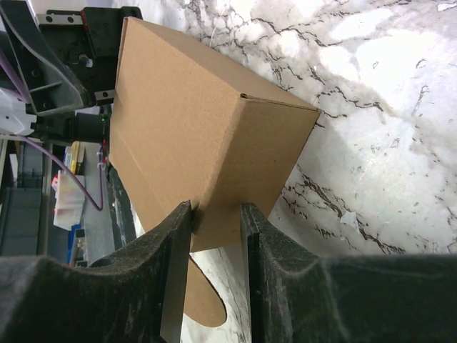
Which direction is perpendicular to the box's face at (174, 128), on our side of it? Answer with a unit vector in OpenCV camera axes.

x=-0.80, y=0.02, z=-0.59

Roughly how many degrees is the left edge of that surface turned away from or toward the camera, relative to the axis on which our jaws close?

Away from the camera by 54°.

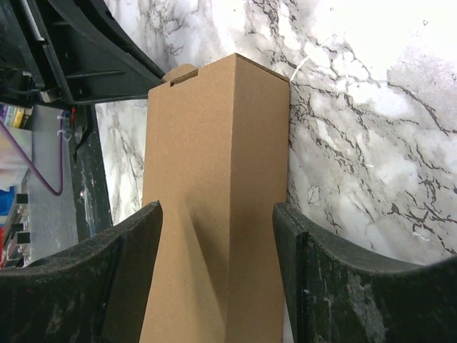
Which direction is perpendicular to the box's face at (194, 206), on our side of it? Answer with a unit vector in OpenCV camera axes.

x=-0.71, y=-0.07, z=-0.70

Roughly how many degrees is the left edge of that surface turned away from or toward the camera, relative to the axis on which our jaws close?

Away from the camera by 46°.

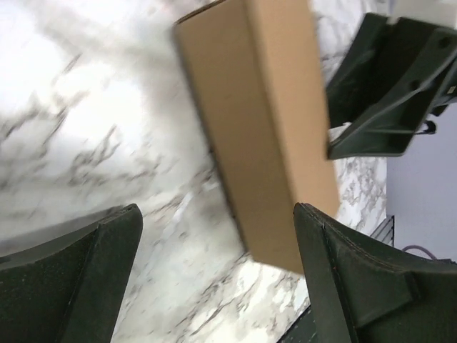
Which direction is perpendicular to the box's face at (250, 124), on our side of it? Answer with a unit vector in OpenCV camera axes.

x=-0.48, y=0.49, z=-0.73

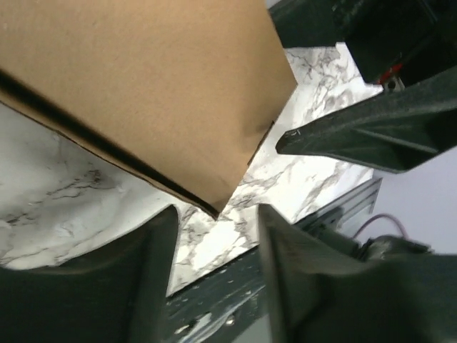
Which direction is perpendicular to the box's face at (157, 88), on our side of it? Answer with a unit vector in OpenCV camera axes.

x=0.74, y=0.30, z=-0.61

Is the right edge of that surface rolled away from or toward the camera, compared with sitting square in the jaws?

Away from the camera.

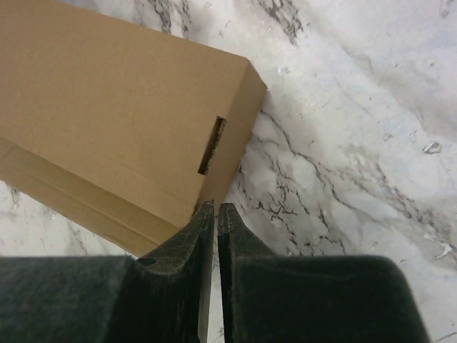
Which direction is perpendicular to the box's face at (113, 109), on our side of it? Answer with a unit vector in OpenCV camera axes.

x=-0.25, y=-0.02, z=-0.97

